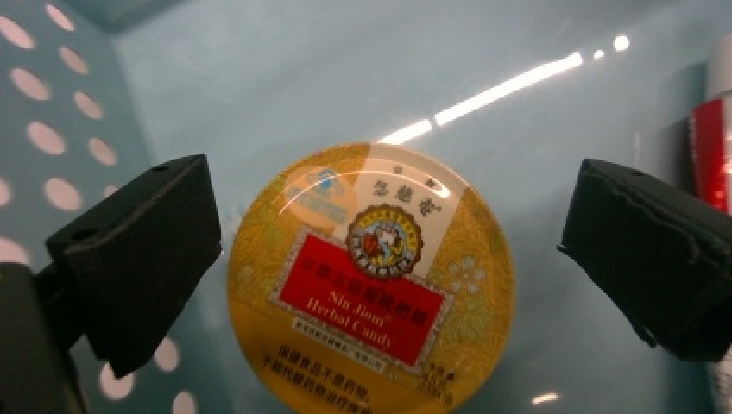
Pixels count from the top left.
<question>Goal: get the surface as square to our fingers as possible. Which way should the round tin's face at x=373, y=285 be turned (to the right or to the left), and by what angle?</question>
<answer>turn it to the right by 8°</answer>
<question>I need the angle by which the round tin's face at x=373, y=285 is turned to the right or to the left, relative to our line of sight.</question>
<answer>to the left by 6°</answer>
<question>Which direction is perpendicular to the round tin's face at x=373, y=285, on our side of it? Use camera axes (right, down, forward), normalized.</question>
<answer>(-0.12, -0.07, -0.99)</answer>
